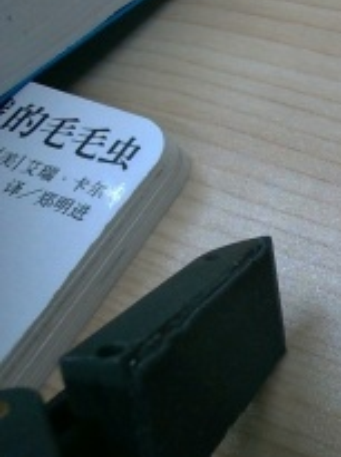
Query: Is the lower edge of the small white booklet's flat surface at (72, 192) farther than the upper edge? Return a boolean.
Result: False
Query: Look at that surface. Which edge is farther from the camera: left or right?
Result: Left
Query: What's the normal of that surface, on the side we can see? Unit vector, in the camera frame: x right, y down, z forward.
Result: x=-0.47, y=-0.43, z=-0.77
